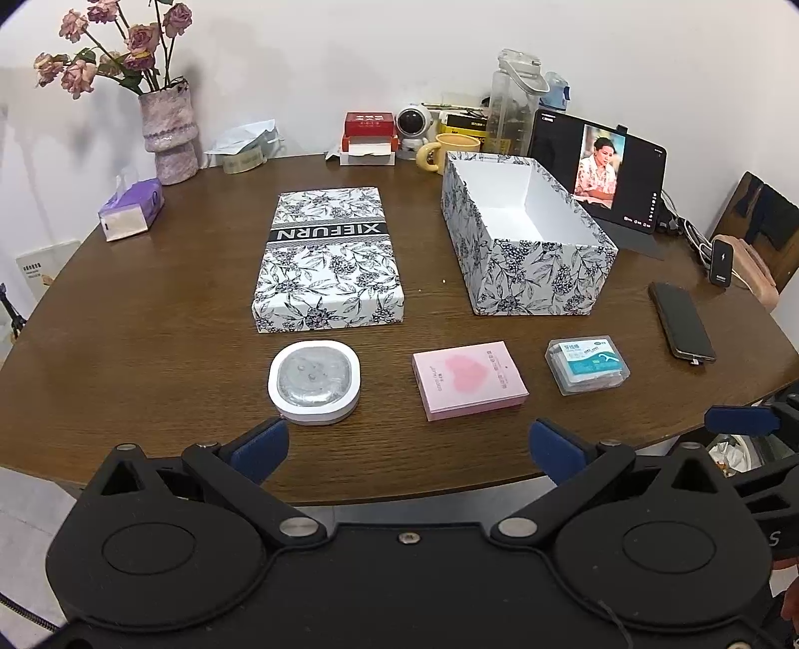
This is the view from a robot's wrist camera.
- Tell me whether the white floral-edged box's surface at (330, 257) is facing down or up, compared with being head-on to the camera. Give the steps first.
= Normal (right, down, forward): [0.04, -0.71, -0.70]
Result: up
